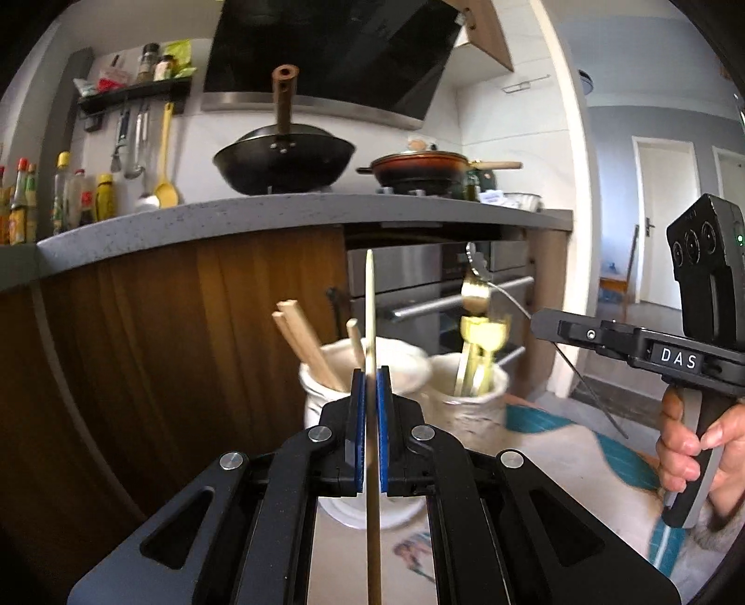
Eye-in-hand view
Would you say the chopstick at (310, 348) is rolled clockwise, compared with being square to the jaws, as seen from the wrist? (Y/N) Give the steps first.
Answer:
Ends: lower (338, 396); upper (284, 299)
Axis, upper to lower (right, down, forward): (0.29, 0.81, 0.51)
Fingers: (-0.01, -0.25, 0.97)
Result: N
